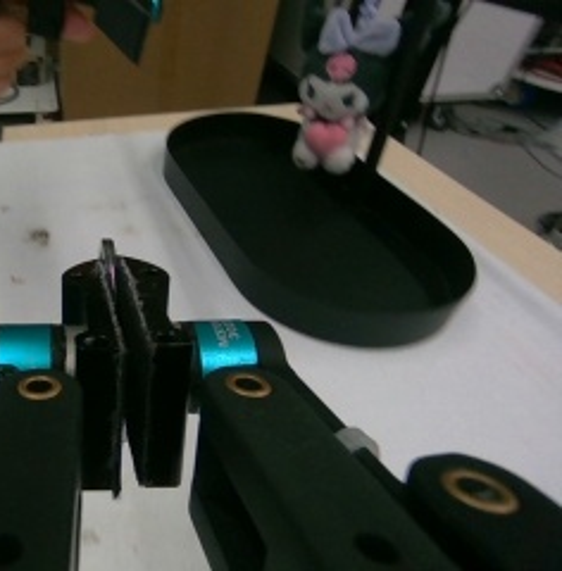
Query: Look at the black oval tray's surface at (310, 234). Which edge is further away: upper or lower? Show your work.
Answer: Normal (right, down, forward): (0.22, -0.75, -0.62)
Result: The upper edge
